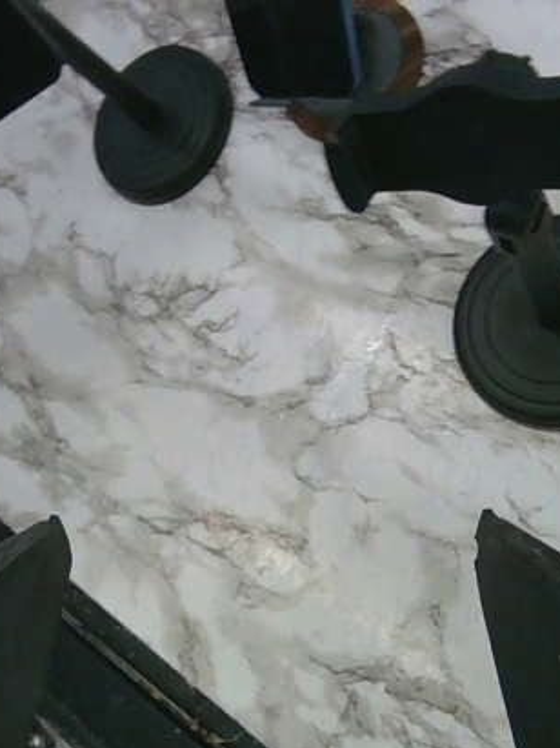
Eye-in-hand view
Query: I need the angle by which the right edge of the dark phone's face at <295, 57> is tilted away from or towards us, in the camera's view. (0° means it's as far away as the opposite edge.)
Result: 29 degrees towards.
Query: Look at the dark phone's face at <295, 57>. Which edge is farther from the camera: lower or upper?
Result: Lower.
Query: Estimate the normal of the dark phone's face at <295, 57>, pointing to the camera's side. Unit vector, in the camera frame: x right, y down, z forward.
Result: [-0.45, 0.70, -0.55]
